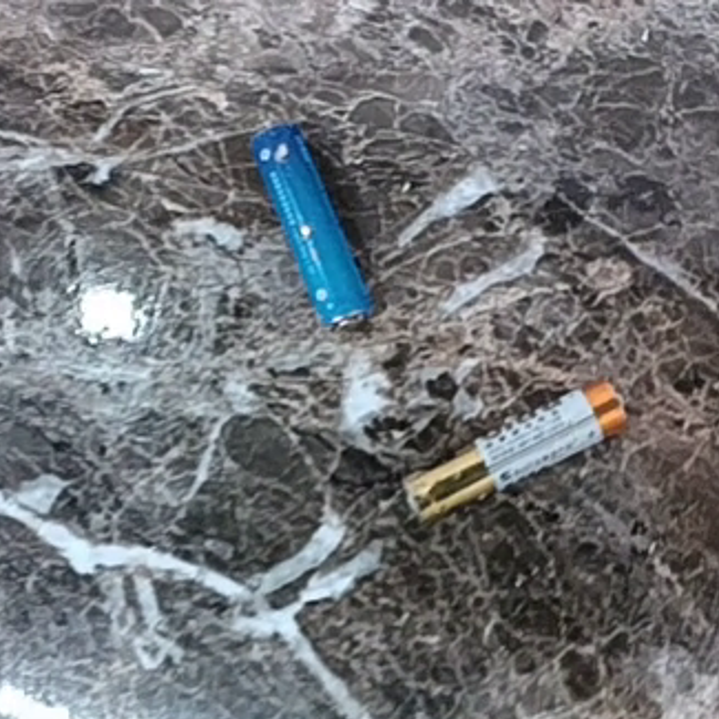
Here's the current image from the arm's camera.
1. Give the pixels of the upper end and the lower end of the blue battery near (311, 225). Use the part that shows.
(270, 128) and (351, 324)
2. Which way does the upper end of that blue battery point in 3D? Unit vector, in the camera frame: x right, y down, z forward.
[-0.36, -0.93, 0.13]
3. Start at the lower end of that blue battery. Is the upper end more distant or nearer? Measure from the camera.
More distant.
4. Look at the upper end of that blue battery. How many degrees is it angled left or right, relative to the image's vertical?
22° left.
